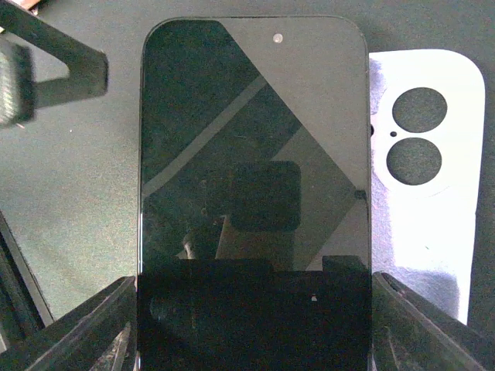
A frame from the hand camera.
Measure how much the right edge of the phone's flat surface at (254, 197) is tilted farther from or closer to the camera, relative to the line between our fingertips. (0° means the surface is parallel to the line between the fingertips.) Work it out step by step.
Normal (right, down, forward): x=-0.05, y=-0.10, z=-0.99
Line between the fingertips: x=1.00, y=-0.01, z=-0.01
Result: 2° closer
